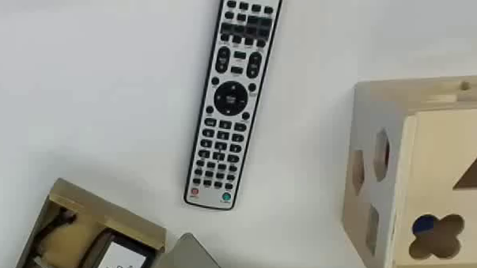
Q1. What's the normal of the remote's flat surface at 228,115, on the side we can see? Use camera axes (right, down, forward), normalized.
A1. x=0.07, y=0.22, z=-0.97

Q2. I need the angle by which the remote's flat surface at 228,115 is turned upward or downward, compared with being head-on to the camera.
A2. Downward by 11 degrees.

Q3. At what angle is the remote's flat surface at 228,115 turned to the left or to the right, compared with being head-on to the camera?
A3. To the right by 3 degrees.

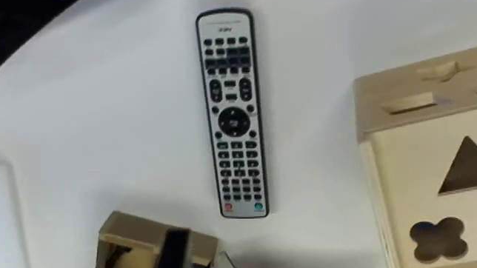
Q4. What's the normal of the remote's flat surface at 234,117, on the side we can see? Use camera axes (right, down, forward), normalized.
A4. x=-0.15, y=0.37, z=-0.91

